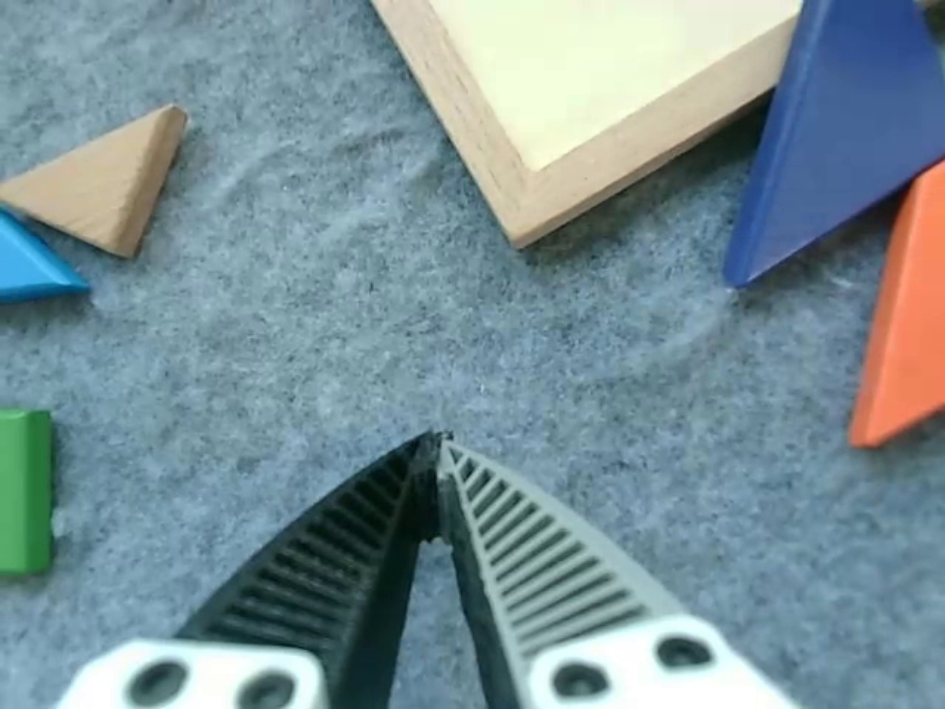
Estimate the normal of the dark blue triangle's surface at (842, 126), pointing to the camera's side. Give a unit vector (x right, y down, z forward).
x=-0.06, y=0.19, z=-0.98
